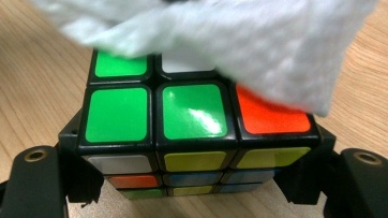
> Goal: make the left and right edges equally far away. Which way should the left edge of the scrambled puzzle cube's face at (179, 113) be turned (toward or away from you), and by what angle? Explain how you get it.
Normal (right, down, forward): (0.07, -0.46, -0.89)
Result: Turn it 1 deg away from me.
